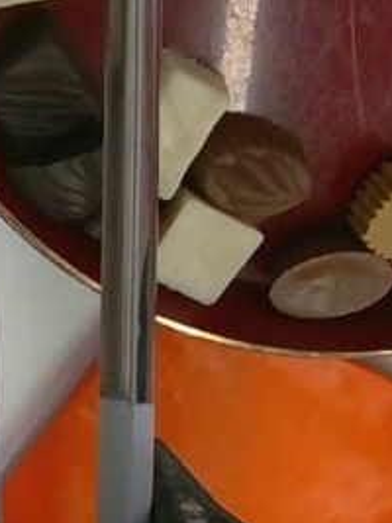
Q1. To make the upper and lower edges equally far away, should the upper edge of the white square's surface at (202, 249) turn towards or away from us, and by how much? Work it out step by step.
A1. Normal (right, down, forward): (0.24, 0.51, -0.83)
Result: Turn it 31 degrees away from us.

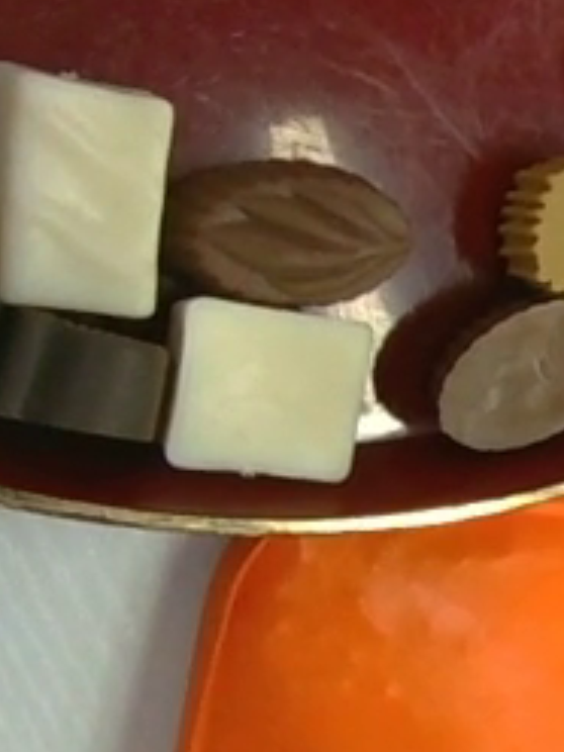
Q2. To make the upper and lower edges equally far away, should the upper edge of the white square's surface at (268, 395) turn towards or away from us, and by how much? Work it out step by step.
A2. Normal (right, down, forward): (0.31, 0.12, -0.94)
Result: Turn it 8 degrees away from us.

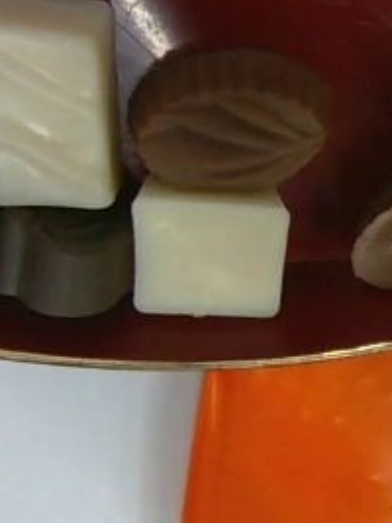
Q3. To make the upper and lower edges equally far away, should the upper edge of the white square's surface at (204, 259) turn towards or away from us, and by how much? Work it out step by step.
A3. Normal (right, down, forward): (0.00, 0.54, -0.84)
Result: Turn it 33 degrees away from us.

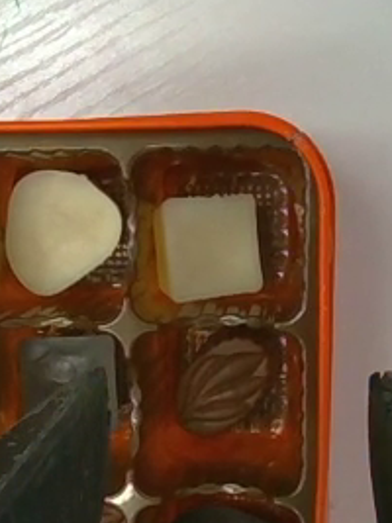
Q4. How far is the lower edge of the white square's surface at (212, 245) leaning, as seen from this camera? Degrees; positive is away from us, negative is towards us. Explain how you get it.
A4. Normal (right, down, forward): (0.23, -0.10, -0.97)
Result: -7

